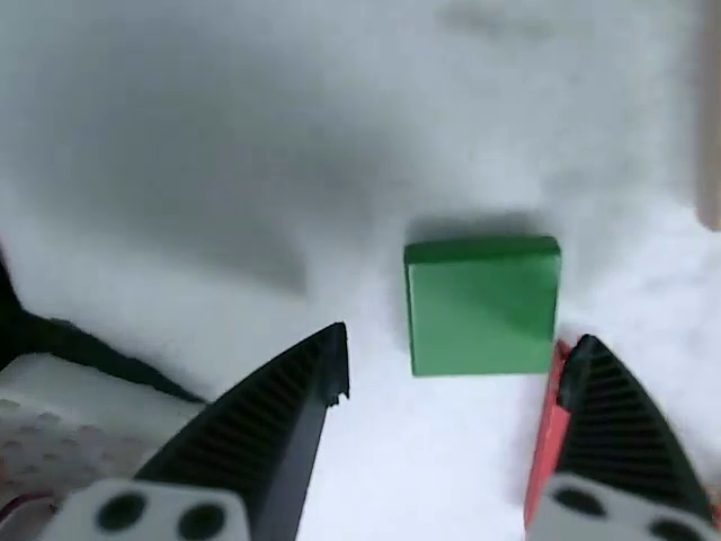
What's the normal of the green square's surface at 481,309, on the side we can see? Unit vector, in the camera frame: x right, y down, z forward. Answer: [0.01, 0.46, -0.89]
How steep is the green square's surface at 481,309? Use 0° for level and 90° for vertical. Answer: 0°
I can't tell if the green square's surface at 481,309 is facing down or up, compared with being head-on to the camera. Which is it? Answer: Down
